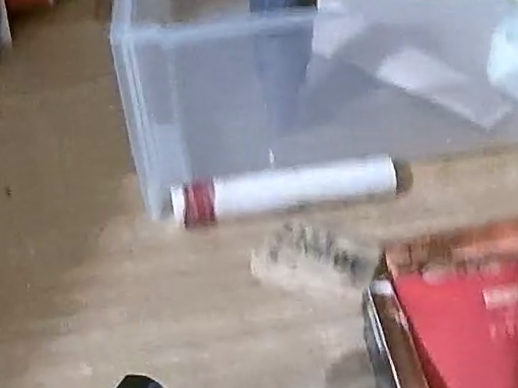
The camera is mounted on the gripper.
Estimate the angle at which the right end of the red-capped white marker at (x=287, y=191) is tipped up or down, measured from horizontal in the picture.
9° up

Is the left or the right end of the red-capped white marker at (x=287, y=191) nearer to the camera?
left

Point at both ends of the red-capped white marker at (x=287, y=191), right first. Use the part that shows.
(x=408, y=173) and (x=167, y=210)

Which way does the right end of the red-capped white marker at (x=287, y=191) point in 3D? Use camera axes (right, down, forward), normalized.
(0.98, -0.15, 0.09)

